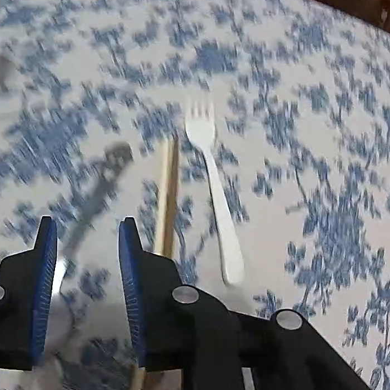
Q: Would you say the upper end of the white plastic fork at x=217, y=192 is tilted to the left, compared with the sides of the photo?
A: yes
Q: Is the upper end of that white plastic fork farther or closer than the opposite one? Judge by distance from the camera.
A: farther
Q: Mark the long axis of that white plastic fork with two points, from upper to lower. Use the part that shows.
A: x=192, y=100 and x=236, y=285
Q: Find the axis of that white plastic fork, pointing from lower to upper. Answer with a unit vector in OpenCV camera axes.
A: [-0.17, -0.83, 0.53]
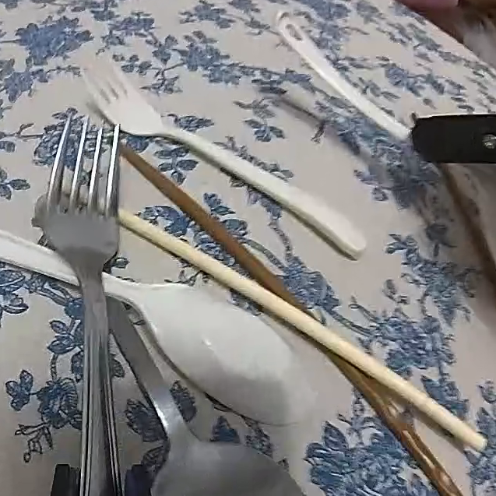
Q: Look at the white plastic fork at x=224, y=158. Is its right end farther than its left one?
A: no
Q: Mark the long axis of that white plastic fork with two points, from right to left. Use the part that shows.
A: x=364, y=248 and x=75, y=85
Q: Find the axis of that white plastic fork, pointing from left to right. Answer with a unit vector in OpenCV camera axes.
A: [0.79, 0.54, -0.31]
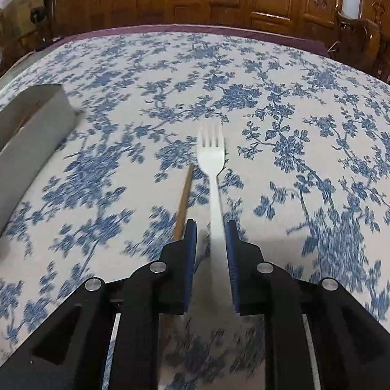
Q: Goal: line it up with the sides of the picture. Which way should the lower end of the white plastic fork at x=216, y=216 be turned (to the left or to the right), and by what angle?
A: turn it 4° to the left
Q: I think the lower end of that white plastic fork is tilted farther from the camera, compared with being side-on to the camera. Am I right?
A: no
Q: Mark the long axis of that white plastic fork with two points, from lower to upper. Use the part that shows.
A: x=223, y=308 and x=208, y=123
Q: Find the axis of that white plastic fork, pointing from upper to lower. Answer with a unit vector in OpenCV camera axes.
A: [0.02, 0.86, -0.52]
